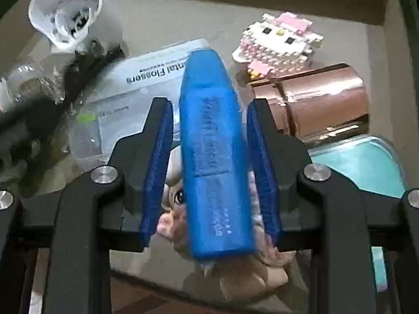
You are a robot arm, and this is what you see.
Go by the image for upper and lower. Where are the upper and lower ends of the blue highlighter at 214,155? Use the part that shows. 204,48 and 224,261
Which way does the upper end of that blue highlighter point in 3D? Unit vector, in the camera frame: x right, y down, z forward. x=-0.06, y=-0.81, z=0.59
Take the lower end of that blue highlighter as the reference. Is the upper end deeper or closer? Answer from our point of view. deeper
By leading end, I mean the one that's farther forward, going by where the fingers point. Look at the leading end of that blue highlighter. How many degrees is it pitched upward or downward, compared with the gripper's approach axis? 17 deg up
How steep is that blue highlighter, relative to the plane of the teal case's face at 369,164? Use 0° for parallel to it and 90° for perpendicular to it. 13 deg
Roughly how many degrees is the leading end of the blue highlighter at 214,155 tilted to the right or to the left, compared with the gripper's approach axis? 3 deg left
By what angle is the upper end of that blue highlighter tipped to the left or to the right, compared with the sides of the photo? 5 deg left
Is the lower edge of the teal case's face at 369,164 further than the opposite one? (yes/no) no
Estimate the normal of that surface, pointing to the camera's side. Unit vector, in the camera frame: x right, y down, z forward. x=0.03, y=-0.39, z=-0.92
